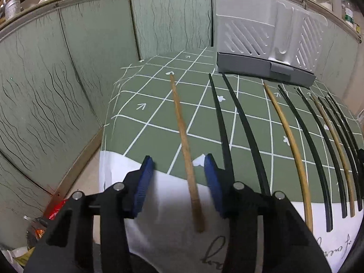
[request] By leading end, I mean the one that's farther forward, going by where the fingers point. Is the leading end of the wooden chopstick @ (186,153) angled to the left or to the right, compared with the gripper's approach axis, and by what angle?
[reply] to the left by 8 degrees
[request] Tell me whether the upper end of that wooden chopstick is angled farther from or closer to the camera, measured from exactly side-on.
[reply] farther from the camera
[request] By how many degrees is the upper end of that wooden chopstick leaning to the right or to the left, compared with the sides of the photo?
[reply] to the left by 11 degrees
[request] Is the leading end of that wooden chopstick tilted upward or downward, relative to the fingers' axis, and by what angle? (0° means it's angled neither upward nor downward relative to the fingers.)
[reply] upward by 30 degrees
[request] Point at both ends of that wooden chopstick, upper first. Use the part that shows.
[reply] (171,73) and (201,232)
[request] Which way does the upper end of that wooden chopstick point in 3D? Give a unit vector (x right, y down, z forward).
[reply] (-0.14, -0.76, 0.63)
